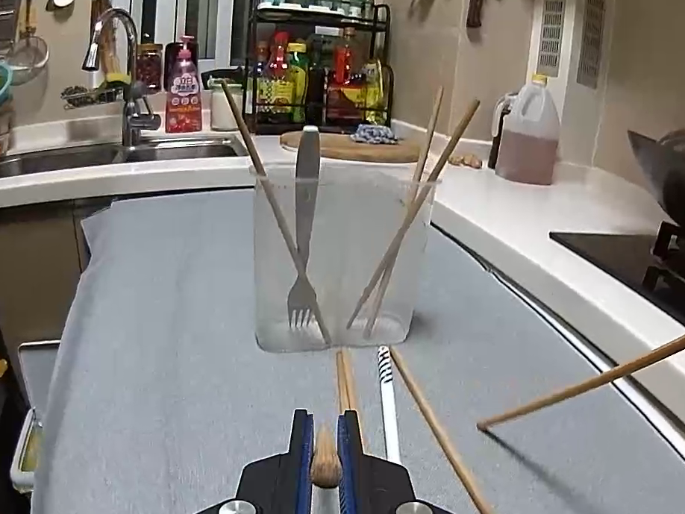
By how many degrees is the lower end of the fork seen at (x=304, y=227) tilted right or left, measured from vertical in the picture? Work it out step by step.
Ends: lower (x=300, y=328); upper (x=309, y=126)
Result: left by 2 degrees
